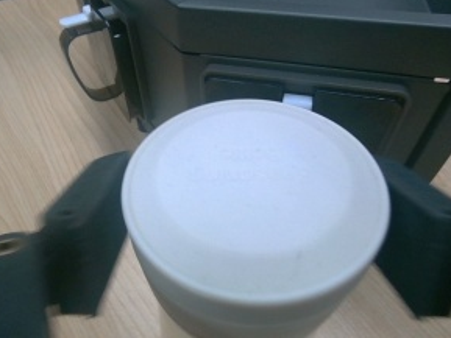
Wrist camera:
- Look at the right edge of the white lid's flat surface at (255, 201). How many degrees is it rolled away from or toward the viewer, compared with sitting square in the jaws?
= 1 deg toward
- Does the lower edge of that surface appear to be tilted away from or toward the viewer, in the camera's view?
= toward
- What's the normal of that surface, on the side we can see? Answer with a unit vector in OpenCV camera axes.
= [0.02, -0.65, -0.76]
